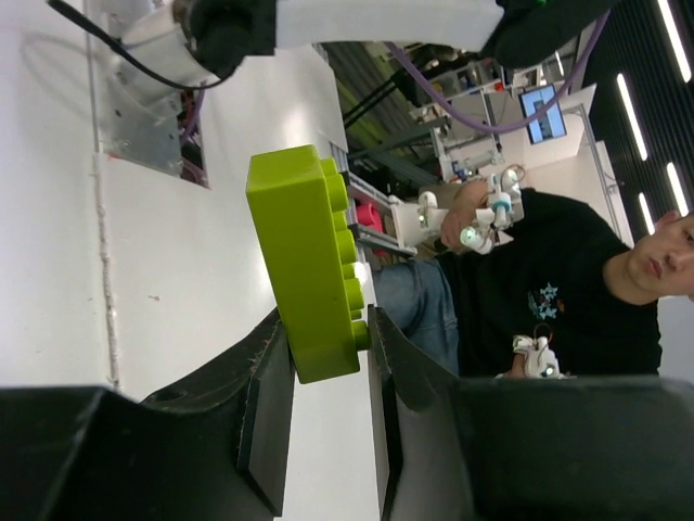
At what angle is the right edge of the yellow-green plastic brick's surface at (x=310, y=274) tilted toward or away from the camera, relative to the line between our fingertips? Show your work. Normal (right, down, forward): [0.14, 0.44, -0.88]
Line between the fingertips: [1.00, -0.01, -0.01]
Result: 8° away
